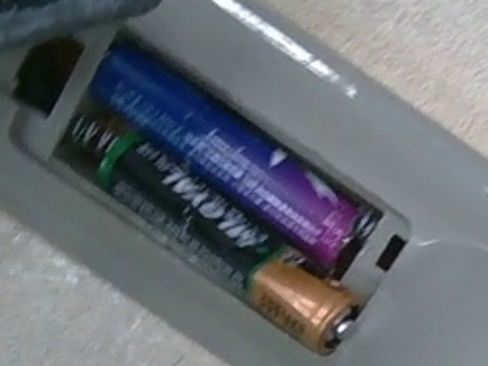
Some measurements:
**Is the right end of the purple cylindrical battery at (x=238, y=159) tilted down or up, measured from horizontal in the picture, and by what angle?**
Down by 37 degrees.

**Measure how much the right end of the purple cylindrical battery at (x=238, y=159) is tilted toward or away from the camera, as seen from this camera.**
Toward the camera by 14 degrees.

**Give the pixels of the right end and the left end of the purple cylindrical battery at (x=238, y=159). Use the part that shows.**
(x=358, y=249) and (x=104, y=58)

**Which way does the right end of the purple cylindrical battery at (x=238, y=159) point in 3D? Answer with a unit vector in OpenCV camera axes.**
[0.78, 0.58, -0.22]

